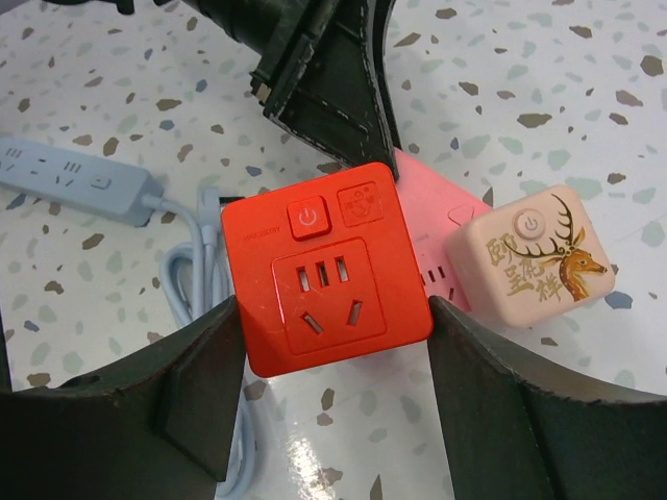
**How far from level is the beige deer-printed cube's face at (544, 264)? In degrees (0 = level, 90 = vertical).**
14 deg

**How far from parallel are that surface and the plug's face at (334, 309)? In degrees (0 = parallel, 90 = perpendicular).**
2 deg

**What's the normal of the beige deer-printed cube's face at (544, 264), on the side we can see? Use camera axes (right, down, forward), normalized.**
[-0.08, -0.18, -0.98]

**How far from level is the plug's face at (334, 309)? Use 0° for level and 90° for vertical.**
14 deg

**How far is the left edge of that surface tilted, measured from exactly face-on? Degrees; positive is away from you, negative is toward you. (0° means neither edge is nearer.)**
5

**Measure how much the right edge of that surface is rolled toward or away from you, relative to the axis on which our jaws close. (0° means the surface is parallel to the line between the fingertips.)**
4 deg toward

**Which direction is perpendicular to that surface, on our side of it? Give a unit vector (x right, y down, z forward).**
[-0.10, -0.16, -0.98]

